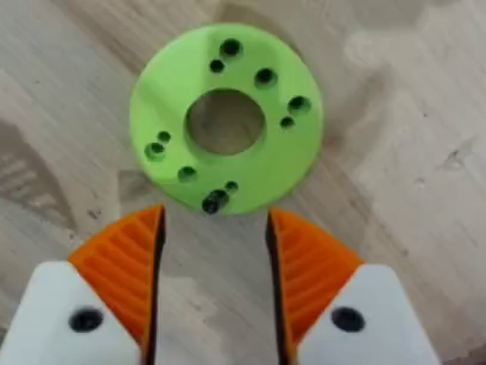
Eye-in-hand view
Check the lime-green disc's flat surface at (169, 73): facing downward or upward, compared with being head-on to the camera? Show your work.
Normal (right, down, forward): [0.01, 0.42, -0.91]
Result: Down
